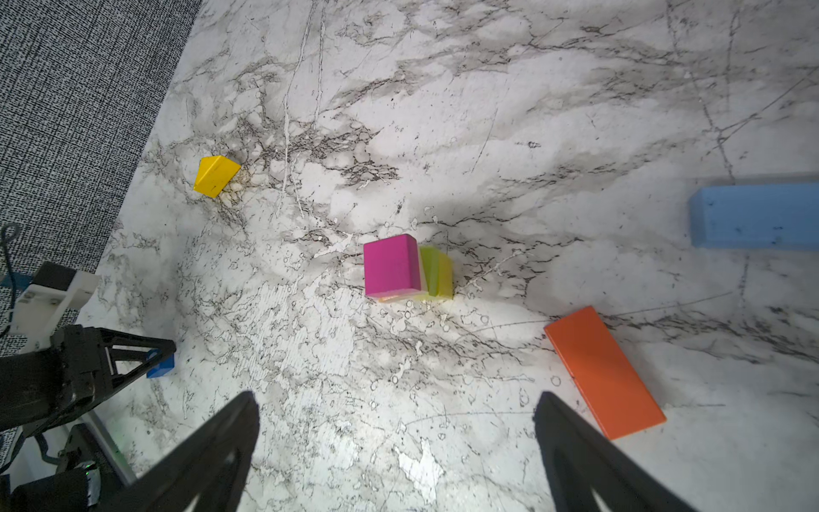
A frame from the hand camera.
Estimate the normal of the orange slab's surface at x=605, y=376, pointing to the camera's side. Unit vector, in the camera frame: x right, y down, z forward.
x=-0.41, y=-0.20, z=-0.89

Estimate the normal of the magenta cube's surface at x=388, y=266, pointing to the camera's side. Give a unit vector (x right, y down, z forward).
x=-0.41, y=-0.22, z=-0.89

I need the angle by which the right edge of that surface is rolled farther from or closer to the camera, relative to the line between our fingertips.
27° closer

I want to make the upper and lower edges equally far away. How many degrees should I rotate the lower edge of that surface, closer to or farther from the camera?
Turn it 13° farther from the camera

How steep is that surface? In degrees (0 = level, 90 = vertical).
1°

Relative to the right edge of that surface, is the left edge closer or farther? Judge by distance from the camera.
Farther

